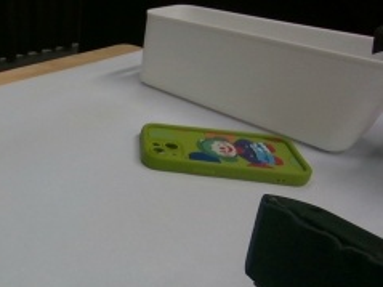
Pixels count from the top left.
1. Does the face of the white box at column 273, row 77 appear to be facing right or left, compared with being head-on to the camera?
left
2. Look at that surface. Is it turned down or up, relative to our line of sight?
down
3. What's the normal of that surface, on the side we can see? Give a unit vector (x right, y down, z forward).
(-0.52, 0.34, -0.79)
